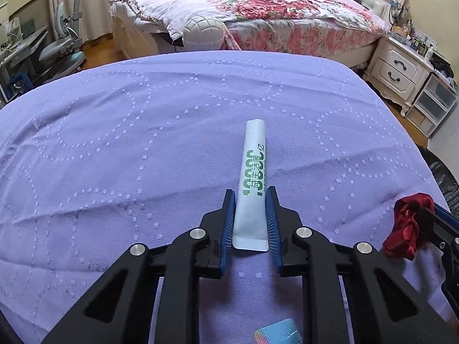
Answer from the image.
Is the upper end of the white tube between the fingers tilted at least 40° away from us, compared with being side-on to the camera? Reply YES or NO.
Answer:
NO
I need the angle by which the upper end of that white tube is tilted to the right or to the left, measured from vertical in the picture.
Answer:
3° right.
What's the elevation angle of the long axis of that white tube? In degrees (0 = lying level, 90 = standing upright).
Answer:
2°.
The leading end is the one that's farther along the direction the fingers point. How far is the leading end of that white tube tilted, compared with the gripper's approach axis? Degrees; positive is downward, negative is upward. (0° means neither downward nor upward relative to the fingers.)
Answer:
-38
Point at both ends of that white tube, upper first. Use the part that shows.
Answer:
(x=256, y=119) and (x=248, y=250)
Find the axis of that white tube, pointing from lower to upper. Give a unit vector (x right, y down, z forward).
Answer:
(0.12, -0.87, 0.48)
